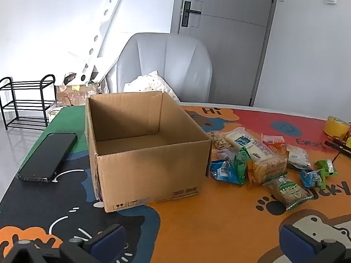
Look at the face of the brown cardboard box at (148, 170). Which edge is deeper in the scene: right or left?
The right edge

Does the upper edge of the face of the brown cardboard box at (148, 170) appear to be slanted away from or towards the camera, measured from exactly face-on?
Towards the camera

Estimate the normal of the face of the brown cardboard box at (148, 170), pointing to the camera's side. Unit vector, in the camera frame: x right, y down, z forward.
(0.35, 0.48, -0.81)

